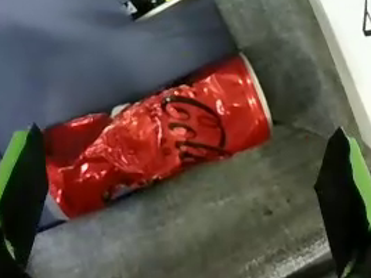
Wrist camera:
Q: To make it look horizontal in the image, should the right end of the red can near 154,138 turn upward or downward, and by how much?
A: Turn it down by 21 degrees
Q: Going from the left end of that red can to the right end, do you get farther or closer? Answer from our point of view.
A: Closer
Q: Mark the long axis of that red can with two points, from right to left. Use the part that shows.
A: 264,93 and 43,179
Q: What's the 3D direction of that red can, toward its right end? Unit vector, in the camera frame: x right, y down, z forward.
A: [0.92, -0.36, -0.11]
